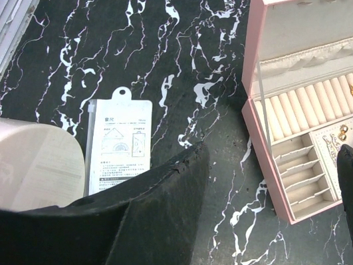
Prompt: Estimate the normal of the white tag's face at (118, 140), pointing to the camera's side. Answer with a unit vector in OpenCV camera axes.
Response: [-0.10, -0.18, -0.98]

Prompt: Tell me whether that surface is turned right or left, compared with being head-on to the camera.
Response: Left

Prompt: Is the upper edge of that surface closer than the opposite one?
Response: Nope

